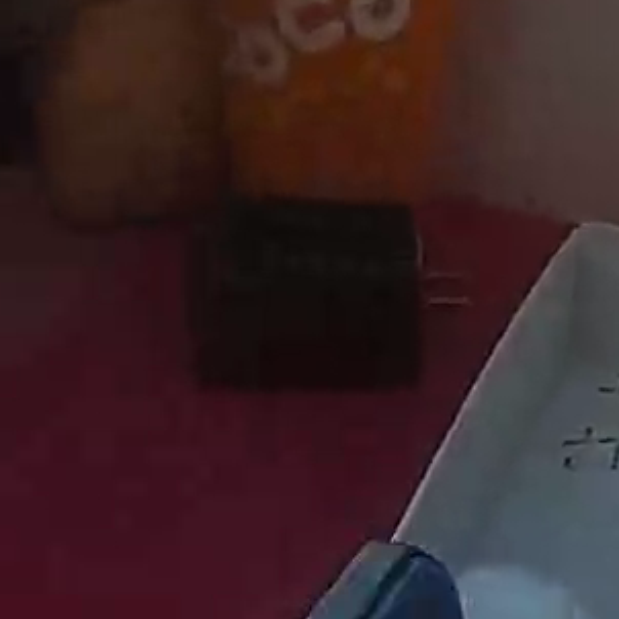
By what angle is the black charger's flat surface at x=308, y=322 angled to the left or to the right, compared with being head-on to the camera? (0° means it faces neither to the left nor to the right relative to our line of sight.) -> 4 degrees right
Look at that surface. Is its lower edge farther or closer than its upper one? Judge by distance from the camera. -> Farther
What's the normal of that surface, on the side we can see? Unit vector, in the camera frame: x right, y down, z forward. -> x=0.07, y=0.46, z=-0.89
